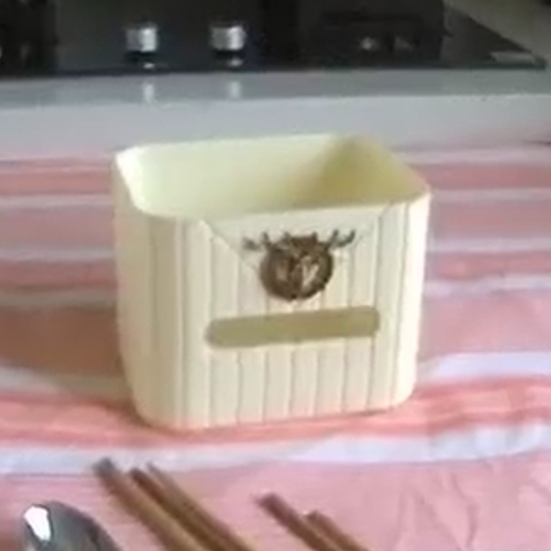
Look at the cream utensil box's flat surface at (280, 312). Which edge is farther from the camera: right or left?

Right

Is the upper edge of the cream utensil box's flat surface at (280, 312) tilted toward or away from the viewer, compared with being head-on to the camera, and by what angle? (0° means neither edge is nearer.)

Toward by 26 degrees

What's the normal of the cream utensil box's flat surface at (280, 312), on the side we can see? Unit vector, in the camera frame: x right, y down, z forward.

x=0.25, y=0.40, z=-0.88

